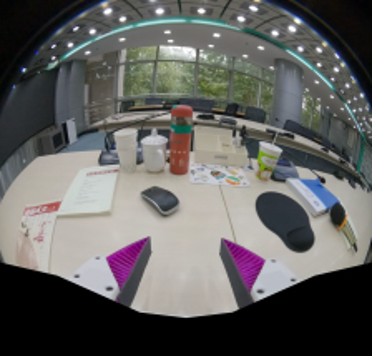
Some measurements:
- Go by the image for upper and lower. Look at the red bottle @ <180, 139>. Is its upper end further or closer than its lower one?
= closer
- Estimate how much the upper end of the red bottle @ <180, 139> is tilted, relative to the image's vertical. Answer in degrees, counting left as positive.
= -3
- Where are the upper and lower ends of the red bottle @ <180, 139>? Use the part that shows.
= <182, 105> and <178, 174>
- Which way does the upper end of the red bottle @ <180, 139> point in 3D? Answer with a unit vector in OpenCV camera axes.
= (0.07, -0.87, -0.49)
